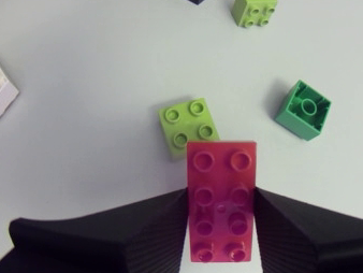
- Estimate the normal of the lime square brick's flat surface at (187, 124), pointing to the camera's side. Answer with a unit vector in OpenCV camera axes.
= x=0.02, y=-0.29, z=-0.96
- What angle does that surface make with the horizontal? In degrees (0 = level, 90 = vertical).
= 1°
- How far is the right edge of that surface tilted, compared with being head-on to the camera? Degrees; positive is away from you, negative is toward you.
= 3
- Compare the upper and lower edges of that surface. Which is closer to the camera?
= The lower edge
